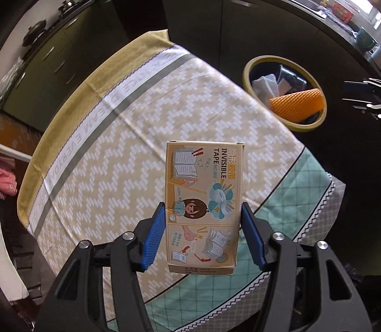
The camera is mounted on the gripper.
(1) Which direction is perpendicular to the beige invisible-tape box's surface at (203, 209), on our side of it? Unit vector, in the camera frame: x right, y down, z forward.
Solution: [-0.09, -0.04, -1.00]
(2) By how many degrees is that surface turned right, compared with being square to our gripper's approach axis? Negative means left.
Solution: -1
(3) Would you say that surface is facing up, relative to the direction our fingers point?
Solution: yes
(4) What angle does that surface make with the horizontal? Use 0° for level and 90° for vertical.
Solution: 9 deg
